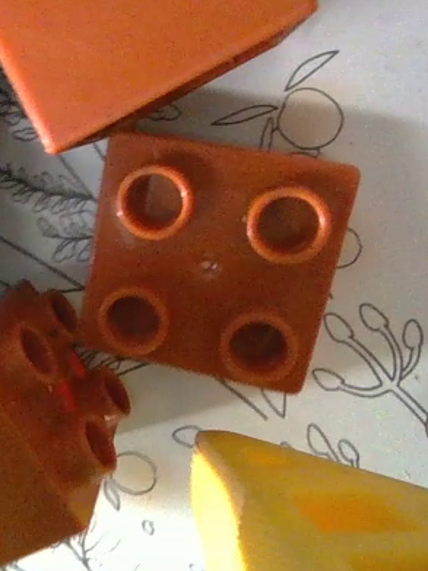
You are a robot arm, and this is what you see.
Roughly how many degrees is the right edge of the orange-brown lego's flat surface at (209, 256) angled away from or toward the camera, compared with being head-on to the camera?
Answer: 1 degree away from the camera.
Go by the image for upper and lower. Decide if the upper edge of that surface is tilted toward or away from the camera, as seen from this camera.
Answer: Toward the camera.
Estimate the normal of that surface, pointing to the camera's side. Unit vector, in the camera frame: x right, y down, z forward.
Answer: [0.02, 0.29, -0.96]
